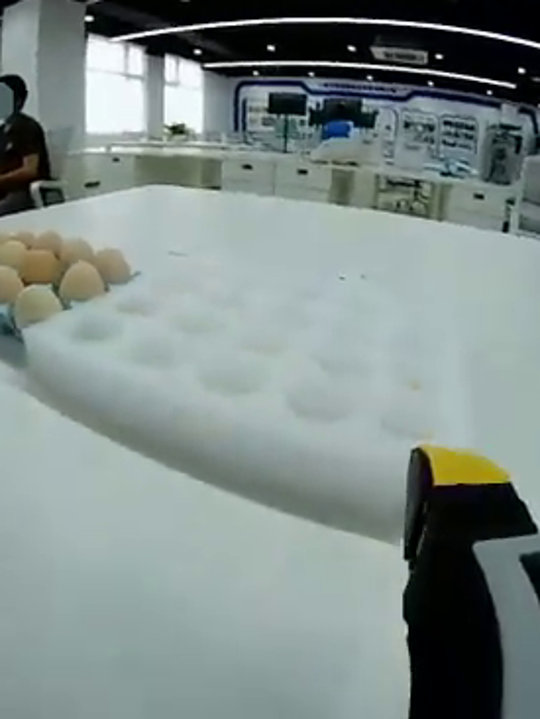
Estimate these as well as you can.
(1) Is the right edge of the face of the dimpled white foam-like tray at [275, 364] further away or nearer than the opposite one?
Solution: further away
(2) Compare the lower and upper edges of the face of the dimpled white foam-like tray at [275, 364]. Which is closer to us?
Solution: the lower edge
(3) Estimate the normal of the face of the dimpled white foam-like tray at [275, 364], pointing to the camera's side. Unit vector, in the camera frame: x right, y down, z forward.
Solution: x=0.11, y=-0.86, z=-0.49
